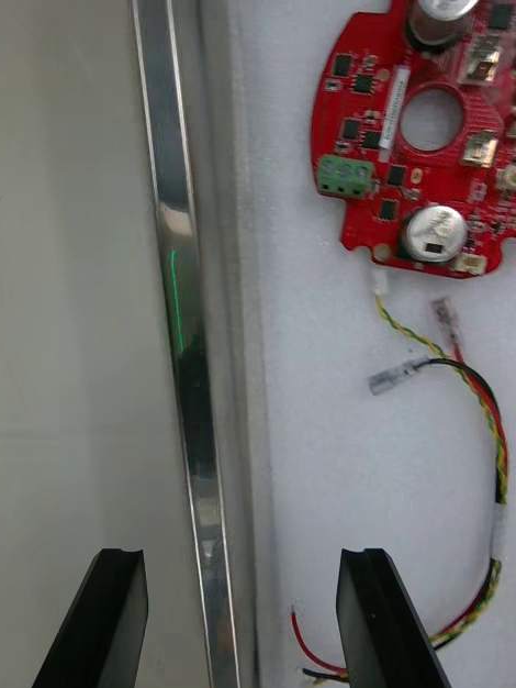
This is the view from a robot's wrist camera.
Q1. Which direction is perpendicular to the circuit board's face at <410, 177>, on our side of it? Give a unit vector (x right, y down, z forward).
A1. x=-0.18, y=0.19, z=-0.97

